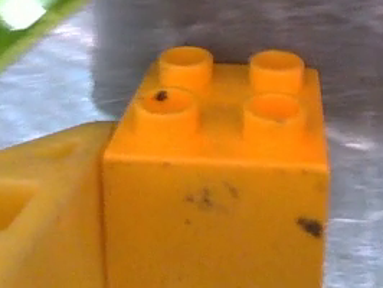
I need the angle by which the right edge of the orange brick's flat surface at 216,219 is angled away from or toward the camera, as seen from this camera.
8 degrees toward.
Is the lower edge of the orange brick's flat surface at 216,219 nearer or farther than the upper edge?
Farther.
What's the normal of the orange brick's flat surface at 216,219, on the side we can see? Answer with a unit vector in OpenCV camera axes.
[-0.16, 0.51, -0.85]
